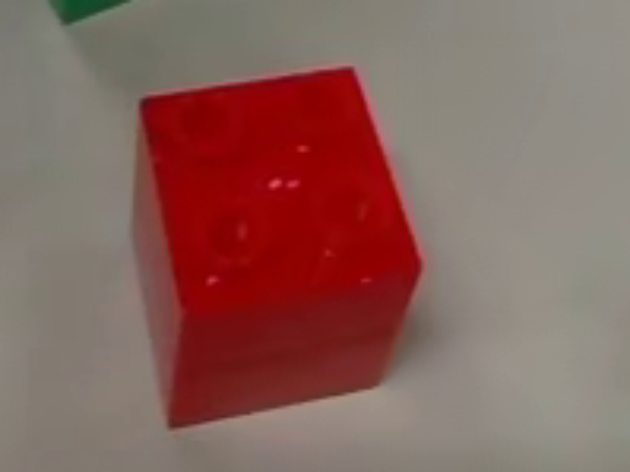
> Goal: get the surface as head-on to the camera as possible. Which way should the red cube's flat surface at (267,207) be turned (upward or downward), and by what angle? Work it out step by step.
Normal (right, down, forward): (0.14, -0.39, -0.91)
Result: turn it down by 24 degrees
